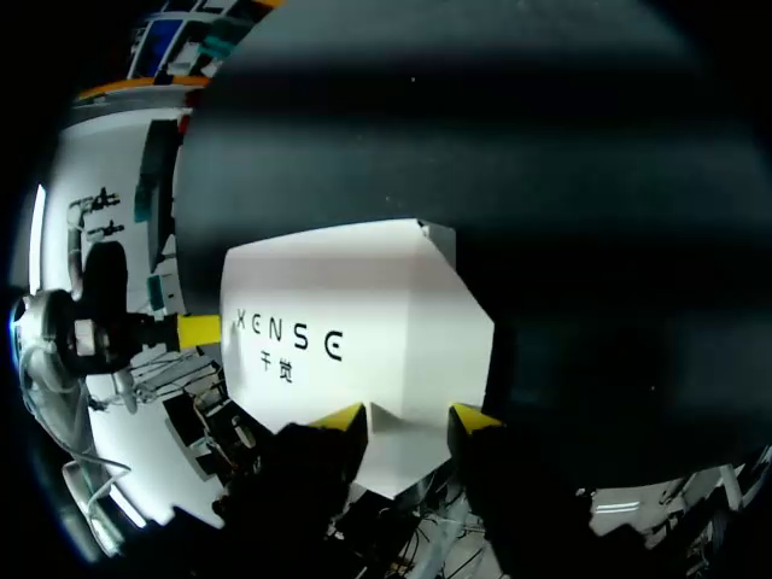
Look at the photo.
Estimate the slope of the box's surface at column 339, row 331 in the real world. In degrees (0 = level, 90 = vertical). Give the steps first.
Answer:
Normal (right, down, forward): x=-0.53, y=-0.01, z=-0.85
Up: x=-0.54, y=0.17, z=-0.83
Result: 10°
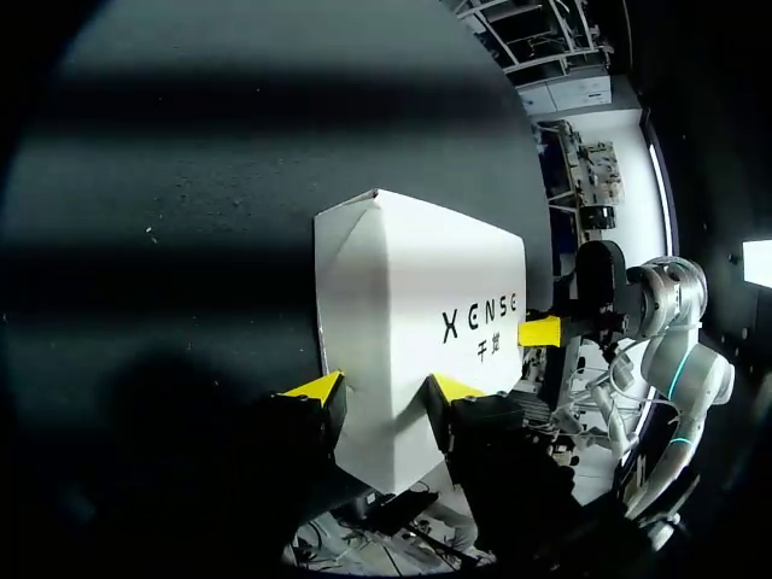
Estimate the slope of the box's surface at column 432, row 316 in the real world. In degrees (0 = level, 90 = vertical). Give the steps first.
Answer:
Normal (right, down, forward): x=0.69, y=0.04, z=-0.72
Up: x=0.69, y=0.00, z=-0.72
Result: 2°
